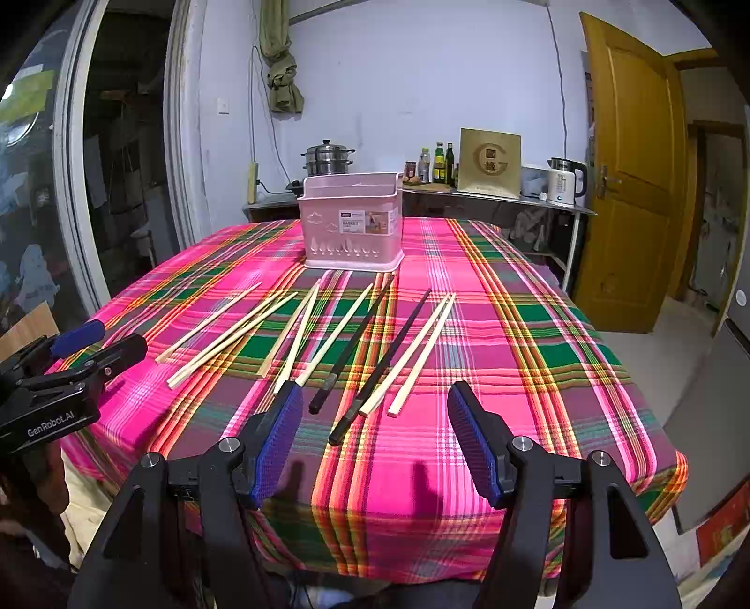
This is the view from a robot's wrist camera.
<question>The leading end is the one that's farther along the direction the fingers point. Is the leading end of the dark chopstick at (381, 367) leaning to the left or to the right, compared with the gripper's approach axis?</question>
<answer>Right.</answer>
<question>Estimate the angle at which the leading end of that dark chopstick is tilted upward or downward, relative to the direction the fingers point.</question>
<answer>Up by 16°.</answer>
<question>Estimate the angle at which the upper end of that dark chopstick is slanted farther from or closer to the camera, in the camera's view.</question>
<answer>Farther by 50°.</answer>
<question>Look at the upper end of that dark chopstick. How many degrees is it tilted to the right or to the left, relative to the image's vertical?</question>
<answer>Right by 33°.</answer>
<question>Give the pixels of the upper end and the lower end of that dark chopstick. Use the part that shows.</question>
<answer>(429, 288) and (330, 444)</answer>
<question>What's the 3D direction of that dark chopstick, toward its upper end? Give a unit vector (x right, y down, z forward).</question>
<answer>(0.40, -0.45, 0.80)</answer>
